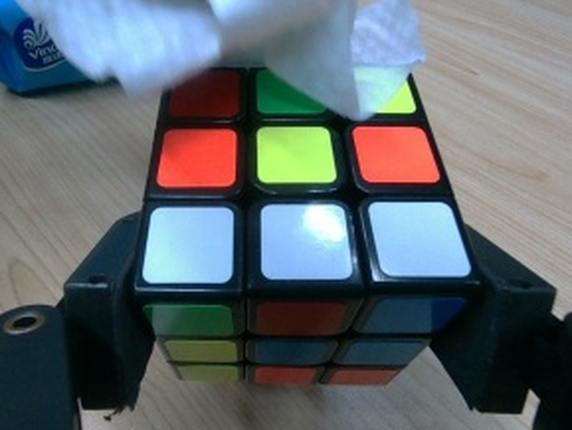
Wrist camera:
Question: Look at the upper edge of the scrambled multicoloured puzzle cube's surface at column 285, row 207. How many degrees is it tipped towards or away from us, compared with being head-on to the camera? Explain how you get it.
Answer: Normal (right, down, forward): (0.06, -0.56, -0.83)
Result: 35° away

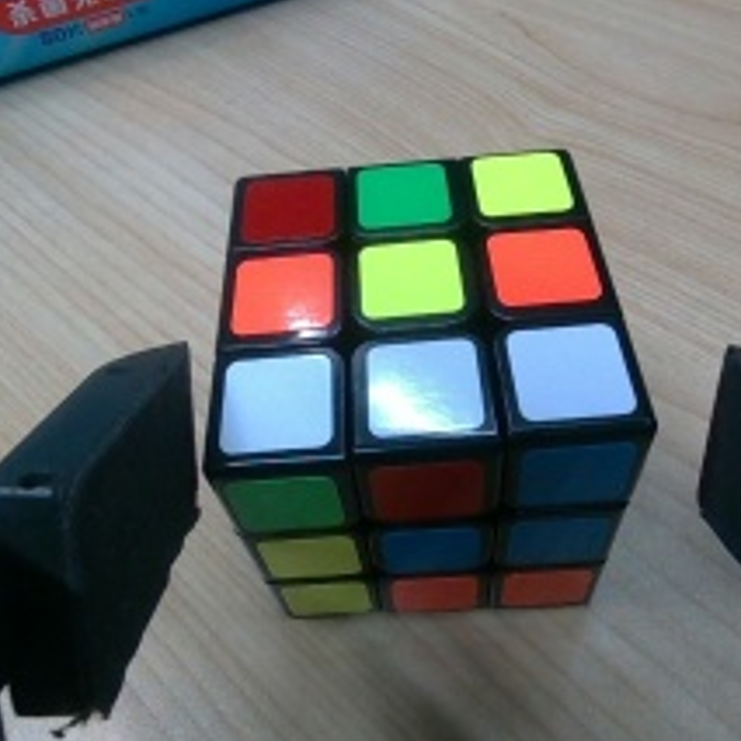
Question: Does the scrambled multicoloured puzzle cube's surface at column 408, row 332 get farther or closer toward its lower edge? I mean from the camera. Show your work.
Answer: Normal (right, down, forward): (-0.13, -0.55, -0.83)
Result: closer

